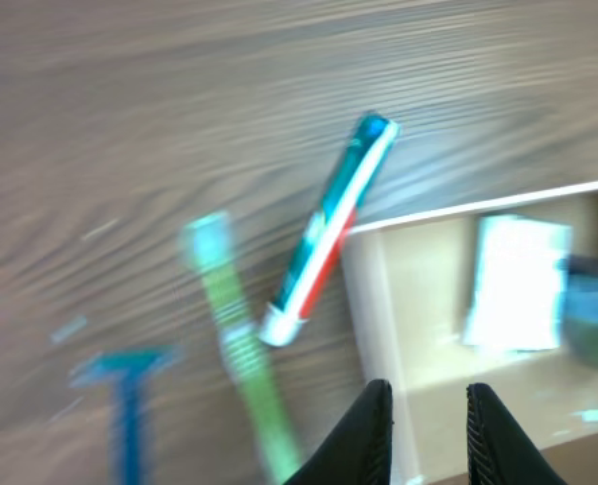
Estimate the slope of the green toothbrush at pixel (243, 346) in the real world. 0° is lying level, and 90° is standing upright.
0 deg.
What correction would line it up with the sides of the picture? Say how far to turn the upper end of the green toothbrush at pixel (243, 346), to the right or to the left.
Turn it 19 deg to the right.
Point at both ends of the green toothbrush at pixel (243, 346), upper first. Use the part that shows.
(198, 217) and (289, 479)
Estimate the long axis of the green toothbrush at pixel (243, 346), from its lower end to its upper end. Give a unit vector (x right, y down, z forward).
(-0.30, -0.95, 0.04)
